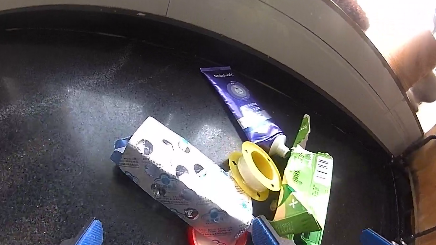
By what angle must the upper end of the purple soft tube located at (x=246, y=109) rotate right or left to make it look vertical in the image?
turn it 37° right
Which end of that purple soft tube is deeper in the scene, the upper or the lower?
upper
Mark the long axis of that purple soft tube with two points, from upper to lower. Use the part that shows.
(x=207, y=62) and (x=281, y=159)
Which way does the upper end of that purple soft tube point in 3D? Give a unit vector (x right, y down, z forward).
x=-0.50, y=-0.76, z=0.43
